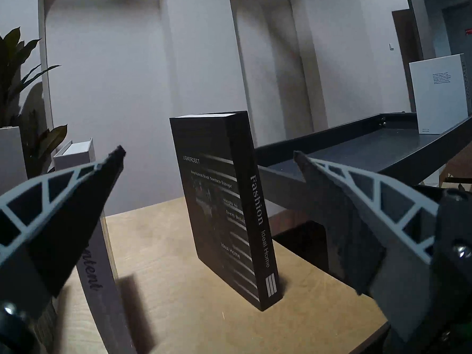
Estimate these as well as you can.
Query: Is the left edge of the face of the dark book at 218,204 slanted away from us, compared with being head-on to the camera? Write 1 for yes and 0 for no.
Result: 1
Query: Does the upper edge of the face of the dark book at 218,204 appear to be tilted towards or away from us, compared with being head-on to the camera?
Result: towards
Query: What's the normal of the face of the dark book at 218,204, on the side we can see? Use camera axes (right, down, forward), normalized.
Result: [-0.79, 0.32, -0.52]
